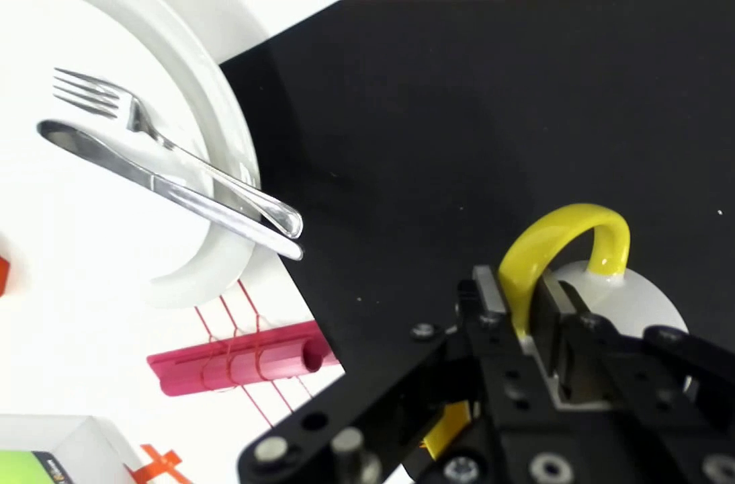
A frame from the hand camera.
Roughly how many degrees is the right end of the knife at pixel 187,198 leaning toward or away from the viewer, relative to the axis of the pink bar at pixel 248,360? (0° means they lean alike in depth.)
Away by 5 deg.
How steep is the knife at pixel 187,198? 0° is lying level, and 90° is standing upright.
8 deg.
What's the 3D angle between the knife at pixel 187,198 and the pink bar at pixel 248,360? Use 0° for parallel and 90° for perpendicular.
41 deg.
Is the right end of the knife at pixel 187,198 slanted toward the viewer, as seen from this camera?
Yes.
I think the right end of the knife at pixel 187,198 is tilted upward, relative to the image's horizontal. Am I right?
No.
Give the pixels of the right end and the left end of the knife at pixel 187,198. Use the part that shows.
303,256 and 38,123
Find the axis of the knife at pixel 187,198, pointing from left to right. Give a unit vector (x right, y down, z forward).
[0.86, 0.42, -0.28]
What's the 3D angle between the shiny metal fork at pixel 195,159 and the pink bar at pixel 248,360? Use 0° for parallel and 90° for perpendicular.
49 deg.
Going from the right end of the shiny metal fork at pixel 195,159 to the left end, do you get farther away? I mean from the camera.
Yes.
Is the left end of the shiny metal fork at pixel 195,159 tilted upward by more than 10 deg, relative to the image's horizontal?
Yes.
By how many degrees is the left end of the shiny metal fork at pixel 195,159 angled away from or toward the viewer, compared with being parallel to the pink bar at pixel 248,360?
Toward by 5 deg.
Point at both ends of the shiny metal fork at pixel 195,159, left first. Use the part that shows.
56,67 and 302,230
